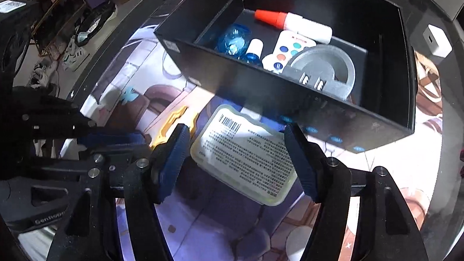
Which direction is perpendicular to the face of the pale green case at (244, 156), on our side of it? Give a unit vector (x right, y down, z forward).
[-0.16, -0.21, -0.96]

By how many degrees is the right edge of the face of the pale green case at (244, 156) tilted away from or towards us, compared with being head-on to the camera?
5° towards

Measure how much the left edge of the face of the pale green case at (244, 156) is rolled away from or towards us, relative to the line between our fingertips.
8° away

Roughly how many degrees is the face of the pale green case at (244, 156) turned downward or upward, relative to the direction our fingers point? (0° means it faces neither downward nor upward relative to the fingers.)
42° up

